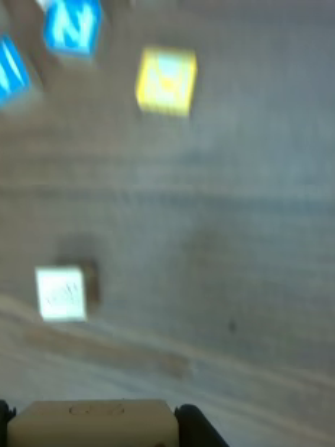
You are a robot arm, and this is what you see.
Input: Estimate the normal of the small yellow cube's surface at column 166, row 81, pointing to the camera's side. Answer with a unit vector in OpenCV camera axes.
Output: [-0.09, 0.01, -1.00]
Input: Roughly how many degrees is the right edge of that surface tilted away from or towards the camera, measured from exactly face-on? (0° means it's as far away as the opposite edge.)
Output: 6° towards
